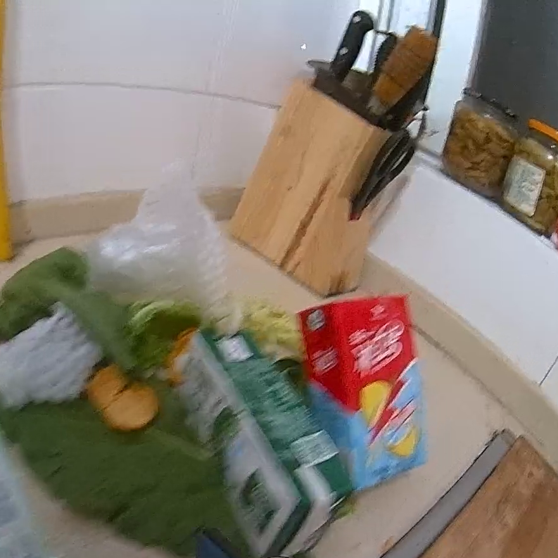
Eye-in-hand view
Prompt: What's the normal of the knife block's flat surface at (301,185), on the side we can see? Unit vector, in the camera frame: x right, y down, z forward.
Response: (-0.63, 0.13, -0.76)

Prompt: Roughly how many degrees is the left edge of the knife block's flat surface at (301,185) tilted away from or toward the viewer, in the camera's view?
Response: 36 degrees away from the viewer

